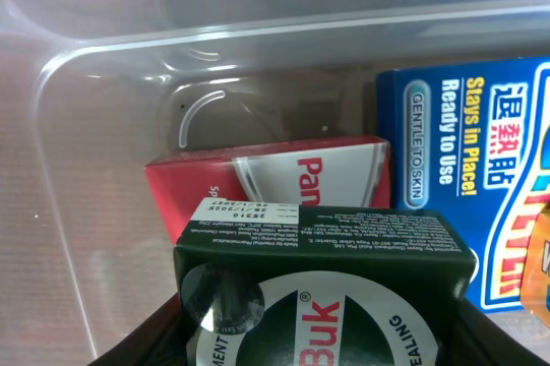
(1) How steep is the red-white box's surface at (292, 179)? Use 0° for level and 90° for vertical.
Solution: 4°
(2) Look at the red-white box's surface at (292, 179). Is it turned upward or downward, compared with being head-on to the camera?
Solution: Downward
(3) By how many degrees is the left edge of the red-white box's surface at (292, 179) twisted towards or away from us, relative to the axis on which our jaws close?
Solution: 2° towards us
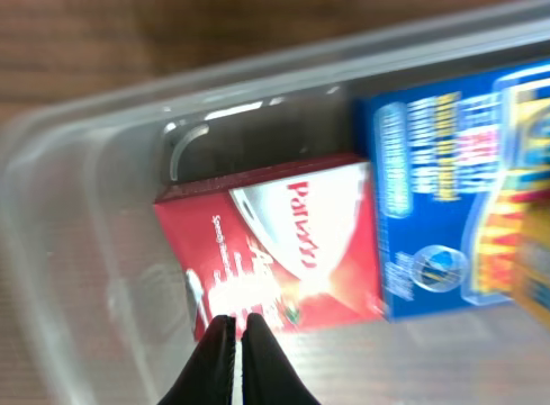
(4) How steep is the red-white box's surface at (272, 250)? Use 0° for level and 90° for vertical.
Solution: 4°
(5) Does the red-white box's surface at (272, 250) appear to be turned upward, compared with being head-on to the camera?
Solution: No
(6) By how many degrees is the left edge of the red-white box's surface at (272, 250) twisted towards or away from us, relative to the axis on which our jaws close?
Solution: 1° towards us
